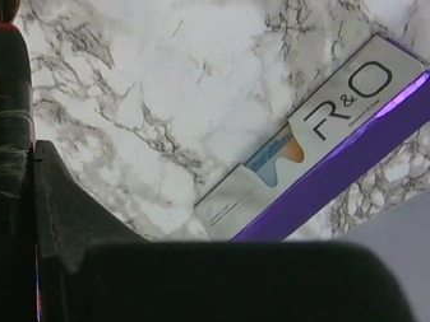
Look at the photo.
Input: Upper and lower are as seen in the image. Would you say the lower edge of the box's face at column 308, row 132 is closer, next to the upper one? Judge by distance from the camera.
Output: yes
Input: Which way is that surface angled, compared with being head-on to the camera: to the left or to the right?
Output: to the left
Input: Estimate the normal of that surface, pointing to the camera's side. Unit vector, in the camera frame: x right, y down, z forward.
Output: (-0.65, -0.34, -0.68)
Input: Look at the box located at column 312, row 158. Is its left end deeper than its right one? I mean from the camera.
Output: yes
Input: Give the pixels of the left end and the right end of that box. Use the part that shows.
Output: column 215, row 241 and column 423, row 63
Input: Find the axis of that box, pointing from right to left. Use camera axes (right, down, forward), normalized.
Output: (-0.68, 0.68, 0.29)
